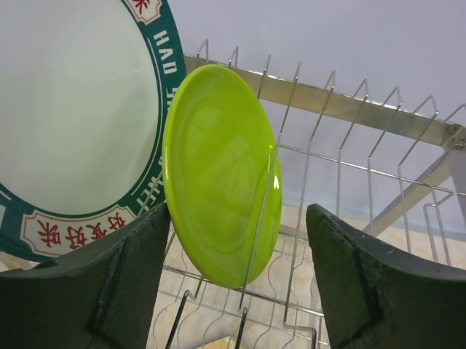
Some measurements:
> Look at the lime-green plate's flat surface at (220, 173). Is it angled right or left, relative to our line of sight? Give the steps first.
Normal (right, down, forward): x=0.84, y=-0.07, z=-0.54
Result: right
